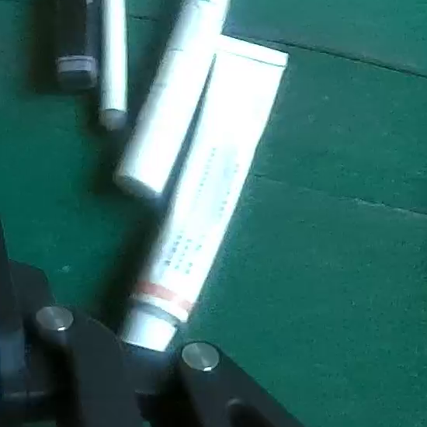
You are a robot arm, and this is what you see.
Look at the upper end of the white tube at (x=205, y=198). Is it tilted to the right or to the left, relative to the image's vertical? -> To the right.
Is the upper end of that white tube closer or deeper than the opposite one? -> Deeper.
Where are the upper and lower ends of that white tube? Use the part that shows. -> (x=254, y=43) and (x=137, y=346)
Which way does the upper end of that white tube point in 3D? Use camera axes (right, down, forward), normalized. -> x=0.33, y=-0.86, z=0.38
